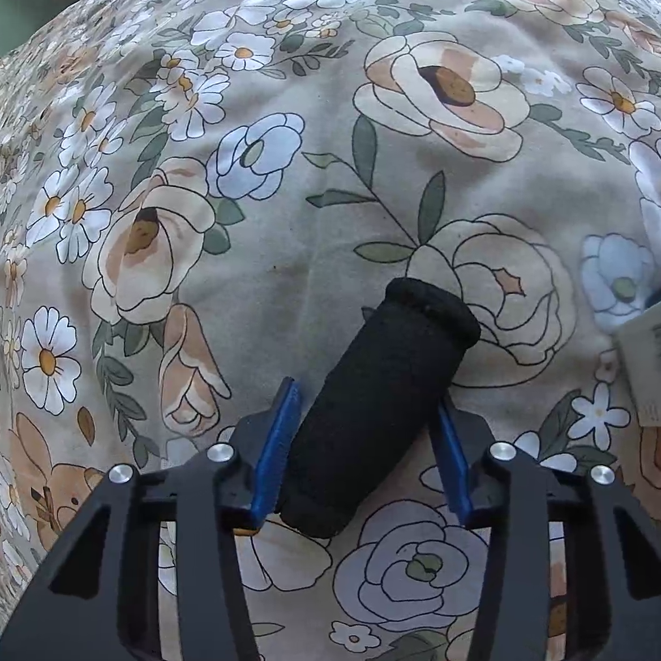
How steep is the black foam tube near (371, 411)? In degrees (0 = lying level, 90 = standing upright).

3 degrees

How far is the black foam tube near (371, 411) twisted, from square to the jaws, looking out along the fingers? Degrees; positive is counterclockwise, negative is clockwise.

-34

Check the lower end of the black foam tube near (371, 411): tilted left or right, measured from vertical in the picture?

Left

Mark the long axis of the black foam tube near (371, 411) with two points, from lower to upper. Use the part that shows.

(293, 528) and (443, 289)

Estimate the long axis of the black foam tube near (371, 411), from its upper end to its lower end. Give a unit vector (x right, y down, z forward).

x=-0.53, y=0.85, z=-0.03

